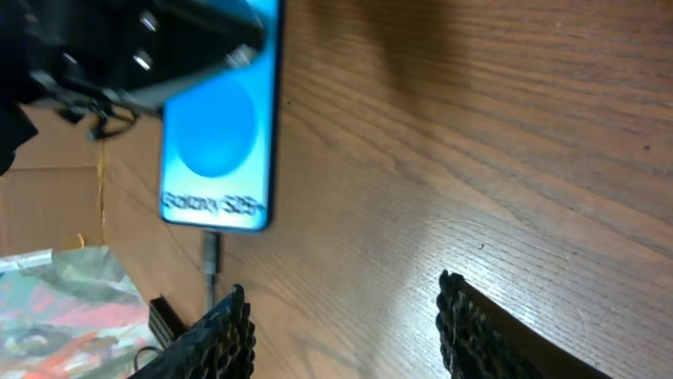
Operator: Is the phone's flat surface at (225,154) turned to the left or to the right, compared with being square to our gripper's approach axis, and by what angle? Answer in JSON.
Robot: {"direction": "left", "degrees": 20}
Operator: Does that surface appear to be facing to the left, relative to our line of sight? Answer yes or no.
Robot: Yes
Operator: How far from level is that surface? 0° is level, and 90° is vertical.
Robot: 25°
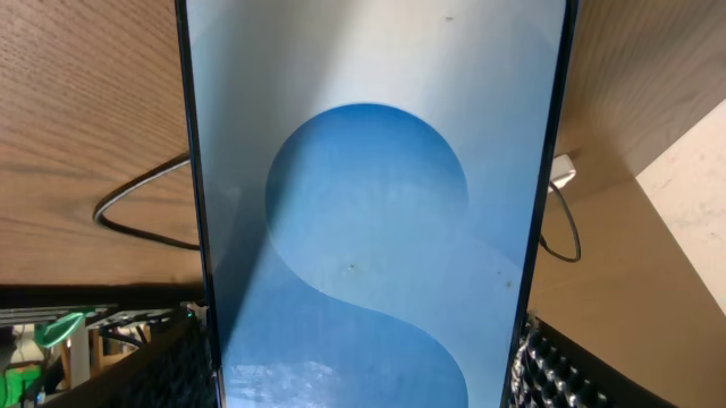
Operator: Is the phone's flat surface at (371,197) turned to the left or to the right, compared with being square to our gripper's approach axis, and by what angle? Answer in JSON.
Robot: {"direction": "none", "degrees": 0}
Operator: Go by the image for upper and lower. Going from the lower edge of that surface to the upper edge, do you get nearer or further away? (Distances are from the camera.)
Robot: Nearer
